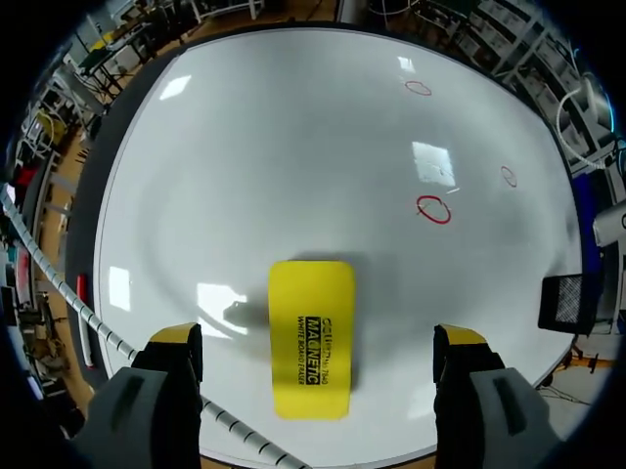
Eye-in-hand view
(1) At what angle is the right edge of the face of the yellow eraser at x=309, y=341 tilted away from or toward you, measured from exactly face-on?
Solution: toward me by 2°
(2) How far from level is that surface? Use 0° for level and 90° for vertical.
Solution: 1°
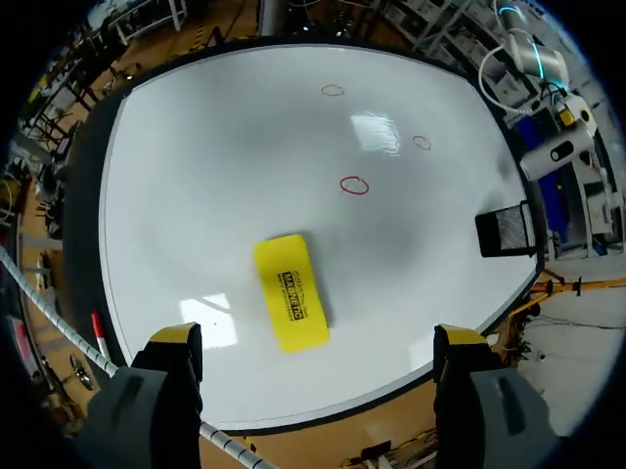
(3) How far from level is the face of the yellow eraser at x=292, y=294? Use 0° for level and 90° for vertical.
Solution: 2°
